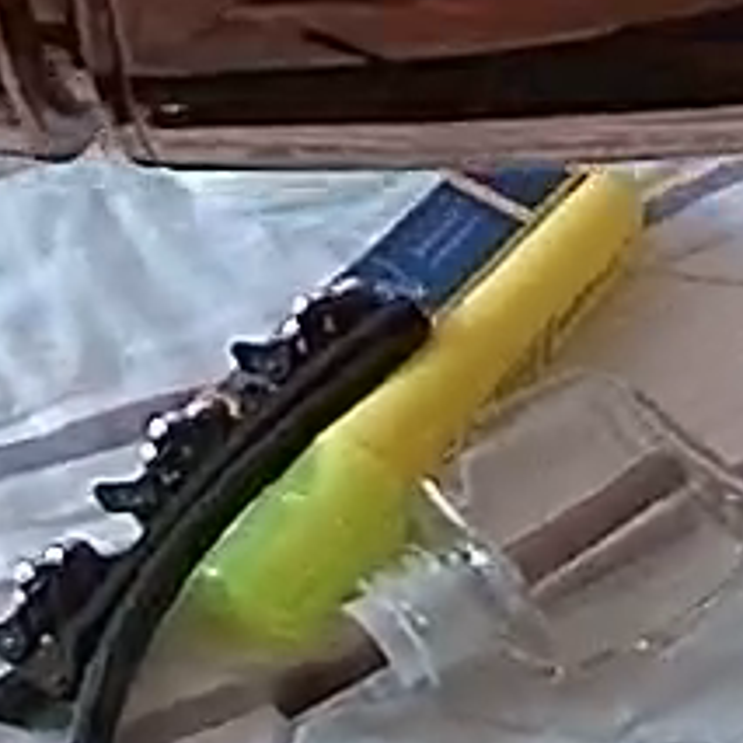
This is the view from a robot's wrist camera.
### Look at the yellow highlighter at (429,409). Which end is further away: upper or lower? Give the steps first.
Ends: upper (626,174); lower (223,633)
Axis, lower to upper (right, down, forward): (0.57, -0.68, 0.47)
Result: Upper.

